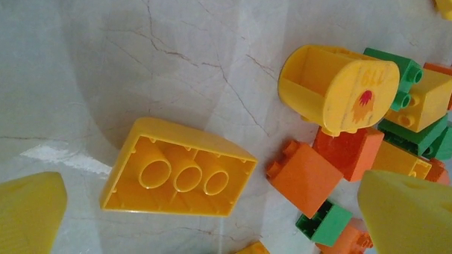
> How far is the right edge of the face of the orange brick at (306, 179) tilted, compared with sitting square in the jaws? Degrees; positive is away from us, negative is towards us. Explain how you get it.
Normal (right, down, forward): (-0.02, -0.03, -1.00)
Line between the fingertips: (1.00, -0.01, 0.05)
Result: -4
